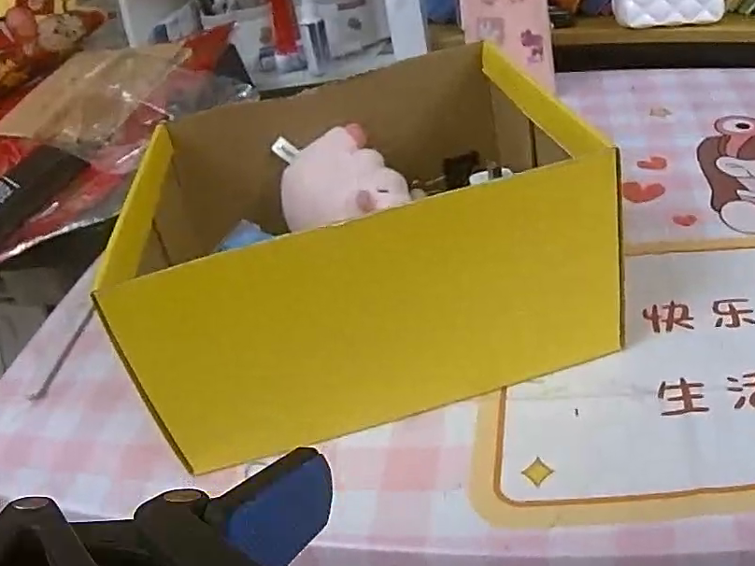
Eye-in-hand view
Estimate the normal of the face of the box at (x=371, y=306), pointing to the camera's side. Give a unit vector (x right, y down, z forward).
[0.16, 0.54, -0.83]

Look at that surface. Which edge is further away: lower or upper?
Lower.

